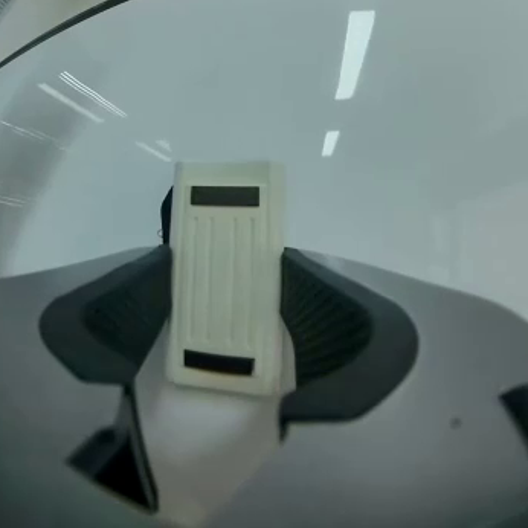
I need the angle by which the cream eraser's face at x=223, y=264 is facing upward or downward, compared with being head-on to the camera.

downward by 14°

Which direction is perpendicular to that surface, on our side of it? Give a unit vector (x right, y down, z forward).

(0.01, 0.23, -0.97)

